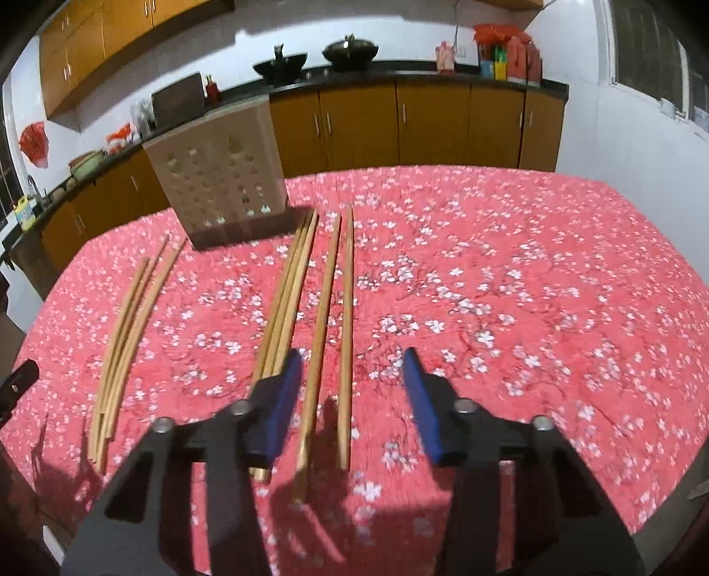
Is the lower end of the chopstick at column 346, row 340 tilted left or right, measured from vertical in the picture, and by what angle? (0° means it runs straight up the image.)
Left by 2 deg.
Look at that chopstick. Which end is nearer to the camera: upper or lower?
Lower.
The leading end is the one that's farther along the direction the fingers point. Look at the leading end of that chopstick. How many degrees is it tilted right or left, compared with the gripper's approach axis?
Right by 1 deg.
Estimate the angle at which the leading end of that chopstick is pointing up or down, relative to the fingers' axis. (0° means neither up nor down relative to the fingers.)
Up by 31 deg.
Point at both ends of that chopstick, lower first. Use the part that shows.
column 343, row 470 and column 350, row 208
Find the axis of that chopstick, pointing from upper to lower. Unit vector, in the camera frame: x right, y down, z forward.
x=-0.01, y=0.71, z=-0.70
